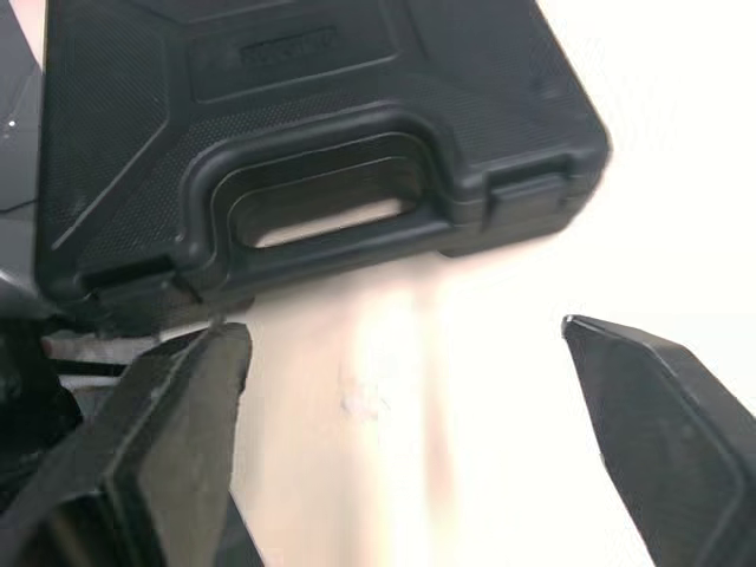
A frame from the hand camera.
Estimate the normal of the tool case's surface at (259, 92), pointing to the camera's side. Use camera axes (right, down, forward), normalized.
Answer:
(-0.06, -0.36, -0.93)
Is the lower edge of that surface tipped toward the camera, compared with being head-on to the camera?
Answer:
yes
